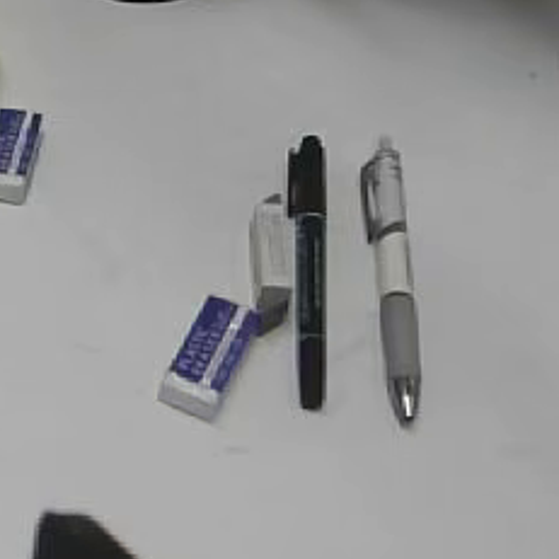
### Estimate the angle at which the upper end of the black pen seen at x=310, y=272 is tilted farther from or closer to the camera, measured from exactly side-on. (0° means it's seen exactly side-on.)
Farther from the camera by 42°.

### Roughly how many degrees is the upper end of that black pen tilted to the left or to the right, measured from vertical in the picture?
To the left by 2°.

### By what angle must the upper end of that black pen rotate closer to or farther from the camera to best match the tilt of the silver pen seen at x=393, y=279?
Turn it farther from the camera by 2°.

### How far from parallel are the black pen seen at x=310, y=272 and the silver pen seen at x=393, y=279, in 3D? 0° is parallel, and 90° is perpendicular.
3°.

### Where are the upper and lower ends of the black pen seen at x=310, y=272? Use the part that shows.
x=306, y=136 and x=314, y=407

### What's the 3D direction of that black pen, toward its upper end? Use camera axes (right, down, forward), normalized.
x=-0.01, y=-0.75, z=0.66

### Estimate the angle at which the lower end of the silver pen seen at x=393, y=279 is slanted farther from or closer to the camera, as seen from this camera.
Closer to the camera by 44°.

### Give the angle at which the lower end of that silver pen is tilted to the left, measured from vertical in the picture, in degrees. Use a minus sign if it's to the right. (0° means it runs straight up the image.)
-6

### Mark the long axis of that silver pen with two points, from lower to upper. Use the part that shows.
x=409, y=422 and x=377, y=137

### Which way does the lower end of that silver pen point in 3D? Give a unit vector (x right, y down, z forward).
x=0.02, y=0.72, z=-0.69

